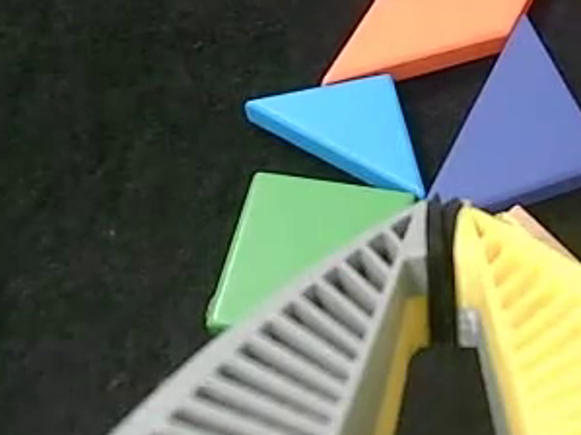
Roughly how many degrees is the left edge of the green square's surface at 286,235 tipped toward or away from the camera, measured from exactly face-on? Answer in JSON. {"direction": "away", "degrees": 7}
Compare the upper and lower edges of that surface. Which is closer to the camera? lower
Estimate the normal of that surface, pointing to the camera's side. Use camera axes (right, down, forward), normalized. [-0.11, -0.46, -0.88]
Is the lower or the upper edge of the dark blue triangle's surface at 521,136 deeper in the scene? upper
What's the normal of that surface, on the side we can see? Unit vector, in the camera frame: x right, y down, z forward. [-0.10, -0.43, -0.90]
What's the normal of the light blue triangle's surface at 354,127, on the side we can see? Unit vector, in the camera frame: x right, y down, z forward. [-0.13, -0.43, -0.89]
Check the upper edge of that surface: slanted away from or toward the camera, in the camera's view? away
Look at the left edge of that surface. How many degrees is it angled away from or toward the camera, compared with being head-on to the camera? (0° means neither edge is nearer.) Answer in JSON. {"direction": "away", "degrees": 4}
